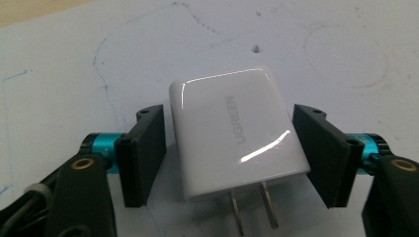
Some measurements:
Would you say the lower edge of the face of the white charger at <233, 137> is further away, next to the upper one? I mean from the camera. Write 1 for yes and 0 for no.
0
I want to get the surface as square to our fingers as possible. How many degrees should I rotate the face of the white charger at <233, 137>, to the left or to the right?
0 degrees
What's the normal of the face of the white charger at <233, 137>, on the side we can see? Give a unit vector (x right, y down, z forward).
(0.00, -0.42, -0.91)
